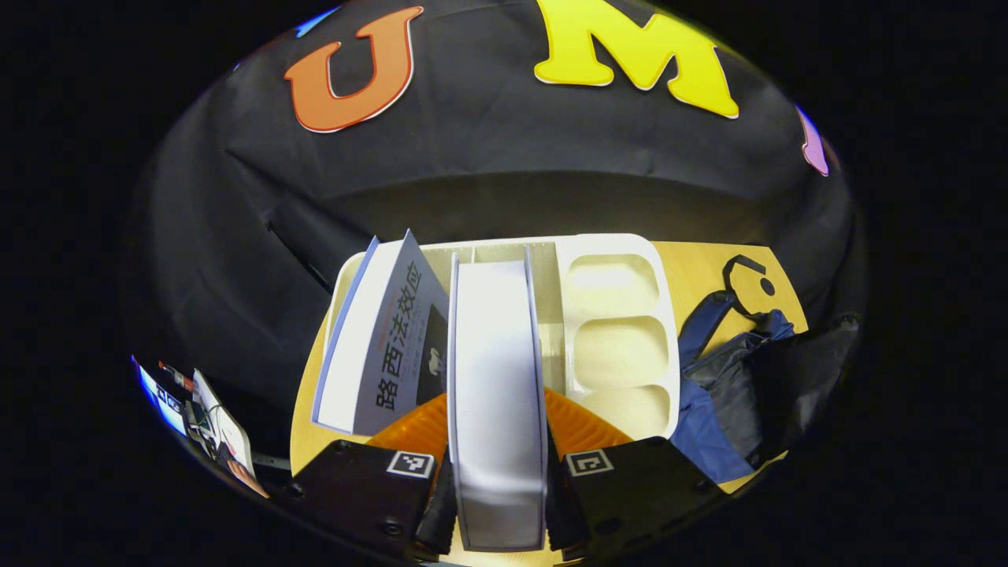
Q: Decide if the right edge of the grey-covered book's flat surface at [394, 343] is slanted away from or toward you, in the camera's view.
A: Away
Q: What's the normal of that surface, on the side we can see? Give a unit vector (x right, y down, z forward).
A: [0.99, -0.08, -0.11]
